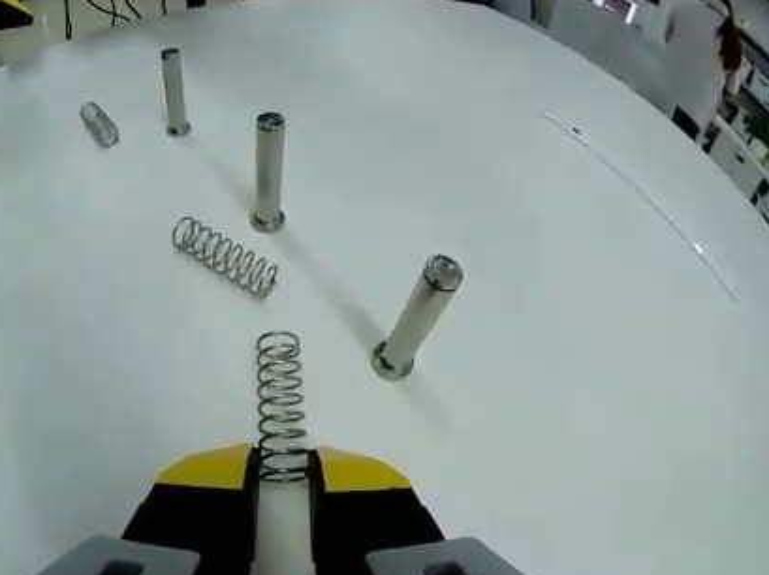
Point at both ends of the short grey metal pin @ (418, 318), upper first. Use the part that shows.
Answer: (451, 258) and (382, 376)
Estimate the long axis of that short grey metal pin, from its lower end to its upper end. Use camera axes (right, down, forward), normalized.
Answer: (0.24, -0.59, -0.77)
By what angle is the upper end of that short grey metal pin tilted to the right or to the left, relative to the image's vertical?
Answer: 30° right
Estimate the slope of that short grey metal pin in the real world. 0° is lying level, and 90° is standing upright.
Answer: 90°
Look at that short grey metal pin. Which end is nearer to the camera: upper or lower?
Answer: upper
